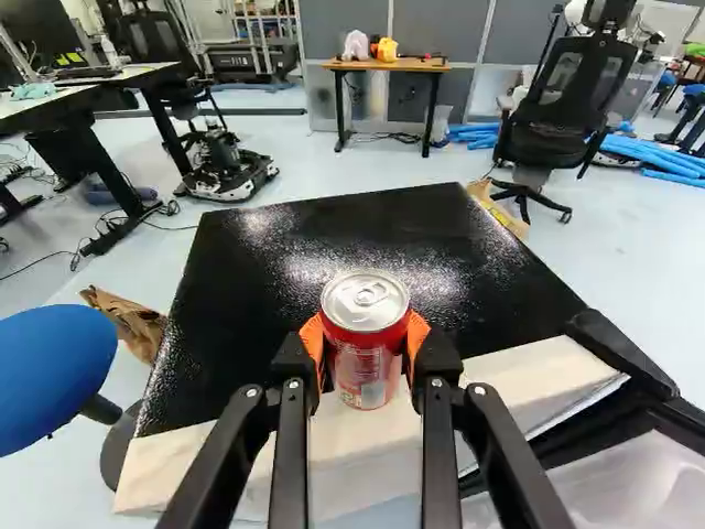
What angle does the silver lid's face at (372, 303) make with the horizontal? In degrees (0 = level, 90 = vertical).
1 deg
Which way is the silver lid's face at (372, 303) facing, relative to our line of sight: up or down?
up
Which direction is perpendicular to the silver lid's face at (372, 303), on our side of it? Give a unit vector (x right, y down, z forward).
[-0.02, -0.71, -0.70]
